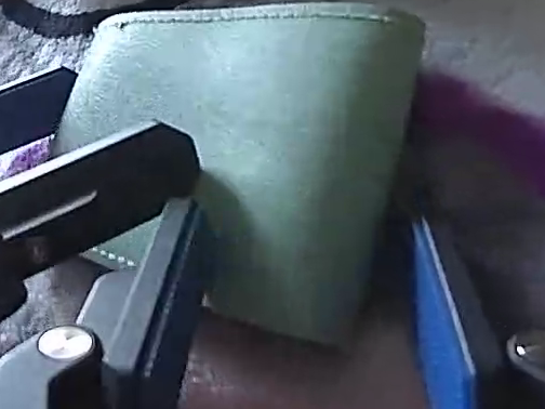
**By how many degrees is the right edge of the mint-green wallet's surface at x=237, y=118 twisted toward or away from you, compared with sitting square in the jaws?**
31° toward me

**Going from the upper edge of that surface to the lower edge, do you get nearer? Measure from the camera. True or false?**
true

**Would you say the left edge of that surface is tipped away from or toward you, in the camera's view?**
away from me

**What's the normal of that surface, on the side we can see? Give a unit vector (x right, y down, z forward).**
x=-0.56, y=-0.25, z=-0.79

